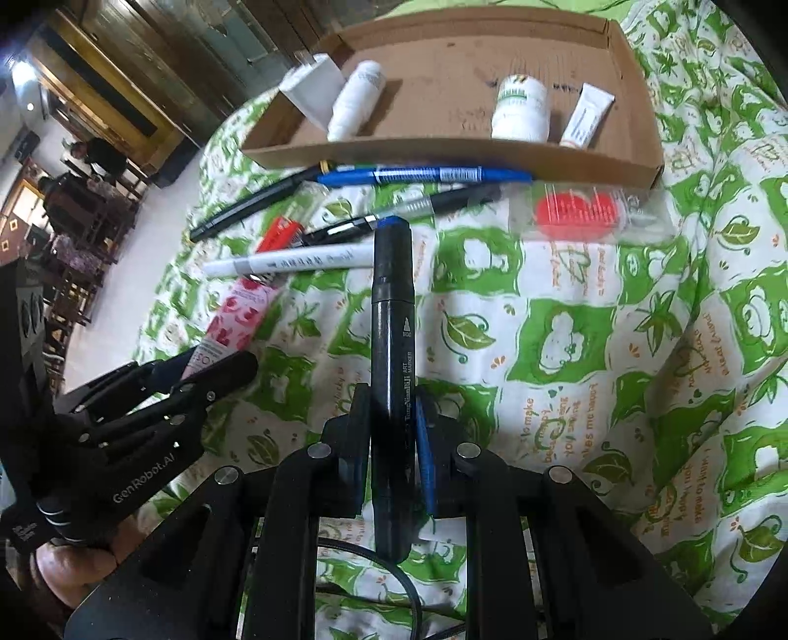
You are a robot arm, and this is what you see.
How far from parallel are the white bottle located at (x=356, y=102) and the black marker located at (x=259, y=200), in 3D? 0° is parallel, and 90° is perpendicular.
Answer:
57°
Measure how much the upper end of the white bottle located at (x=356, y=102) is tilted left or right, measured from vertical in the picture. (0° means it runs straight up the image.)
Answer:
right by 27°
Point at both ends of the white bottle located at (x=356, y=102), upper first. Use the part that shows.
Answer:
(x=377, y=62) and (x=336, y=143)
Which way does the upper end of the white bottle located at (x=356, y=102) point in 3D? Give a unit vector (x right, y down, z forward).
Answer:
(0.30, -0.95, -0.05)
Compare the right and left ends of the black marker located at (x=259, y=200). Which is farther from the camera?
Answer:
the left end
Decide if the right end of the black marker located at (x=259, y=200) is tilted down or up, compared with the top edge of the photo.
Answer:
up
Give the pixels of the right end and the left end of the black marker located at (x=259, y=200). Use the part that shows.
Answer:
(x=332, y=165) and (x=191, y=241)
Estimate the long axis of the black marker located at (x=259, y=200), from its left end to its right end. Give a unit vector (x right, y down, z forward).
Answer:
(0.94, -0.27, -0.19)
